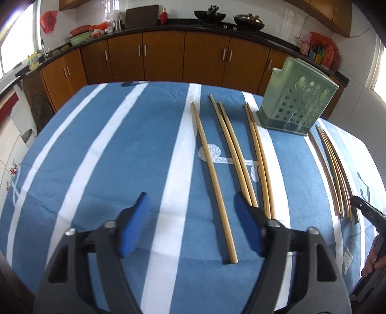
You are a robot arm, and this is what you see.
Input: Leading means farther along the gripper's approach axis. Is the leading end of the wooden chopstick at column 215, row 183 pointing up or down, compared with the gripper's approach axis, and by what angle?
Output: Up by 37°.
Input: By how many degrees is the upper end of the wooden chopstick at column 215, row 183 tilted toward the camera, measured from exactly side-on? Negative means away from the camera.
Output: -37
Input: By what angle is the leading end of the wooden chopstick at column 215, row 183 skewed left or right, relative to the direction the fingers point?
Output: Left by 11°.
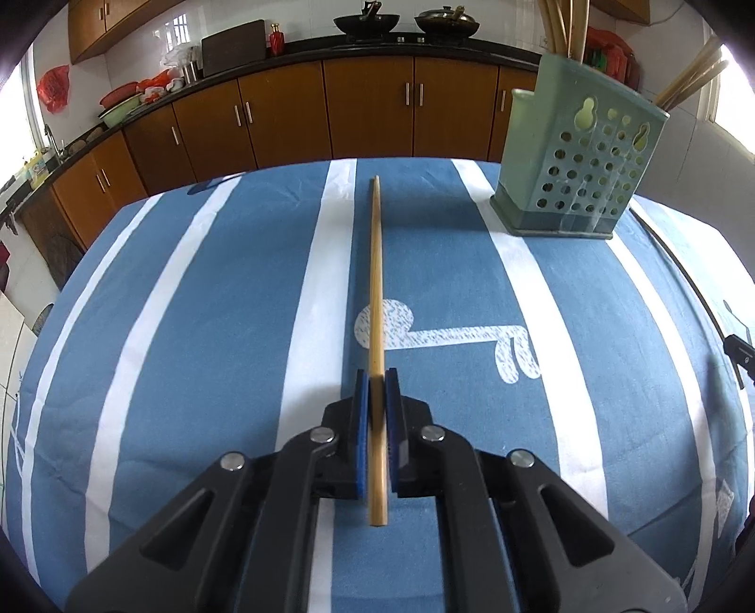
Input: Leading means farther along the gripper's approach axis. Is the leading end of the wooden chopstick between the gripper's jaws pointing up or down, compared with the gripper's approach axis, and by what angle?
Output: Up by 32°.
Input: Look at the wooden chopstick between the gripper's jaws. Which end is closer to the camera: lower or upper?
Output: The lower end.
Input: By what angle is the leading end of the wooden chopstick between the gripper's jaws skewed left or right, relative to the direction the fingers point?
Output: 0°.
